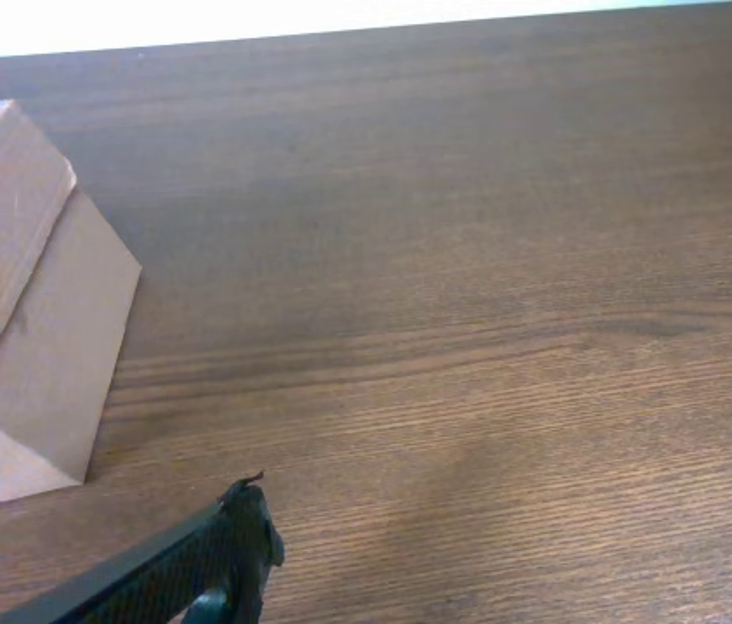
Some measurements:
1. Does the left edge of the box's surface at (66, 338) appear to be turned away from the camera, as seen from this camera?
no
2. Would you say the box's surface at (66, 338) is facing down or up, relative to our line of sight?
up
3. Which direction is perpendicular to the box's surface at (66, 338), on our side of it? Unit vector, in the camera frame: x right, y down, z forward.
x=0.96, y=-0.24, z=-0.13
